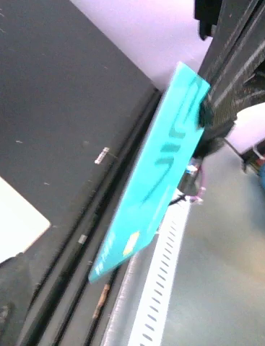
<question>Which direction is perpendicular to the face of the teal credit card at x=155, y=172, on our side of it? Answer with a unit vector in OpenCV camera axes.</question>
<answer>x=0.79, y=0.43, z=-0.44</answer>
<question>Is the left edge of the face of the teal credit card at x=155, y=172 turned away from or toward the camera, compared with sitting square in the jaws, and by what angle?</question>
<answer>toward the camera by 55 degrees</answer>
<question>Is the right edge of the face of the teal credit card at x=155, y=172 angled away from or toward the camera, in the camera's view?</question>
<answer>away from the camera</answer>
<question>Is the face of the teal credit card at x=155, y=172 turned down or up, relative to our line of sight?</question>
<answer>down</answer>
